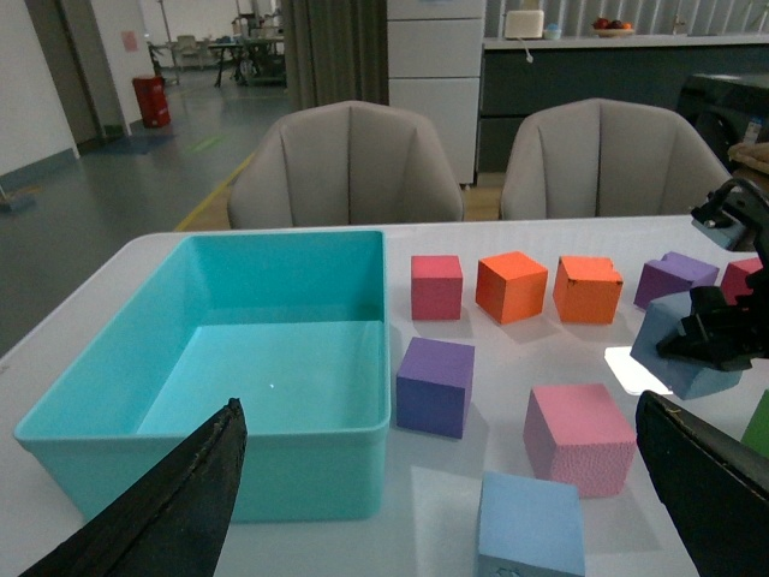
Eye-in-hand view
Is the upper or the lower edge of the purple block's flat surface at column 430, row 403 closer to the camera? The upper edge
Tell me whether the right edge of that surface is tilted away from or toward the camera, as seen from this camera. Toward the camera
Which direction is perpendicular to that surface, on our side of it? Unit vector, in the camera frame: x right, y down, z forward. x=-0.27, y=0.53, z=-0.81
